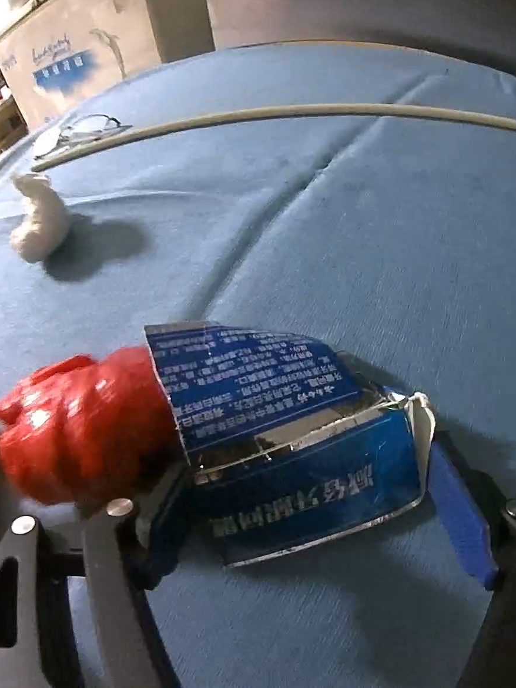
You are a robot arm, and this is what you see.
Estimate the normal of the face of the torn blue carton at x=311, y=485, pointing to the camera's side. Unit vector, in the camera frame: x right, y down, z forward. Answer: x=0.02, y=-0.12, z=-0.99
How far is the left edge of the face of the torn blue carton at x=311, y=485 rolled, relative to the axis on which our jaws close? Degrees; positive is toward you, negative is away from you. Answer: 9
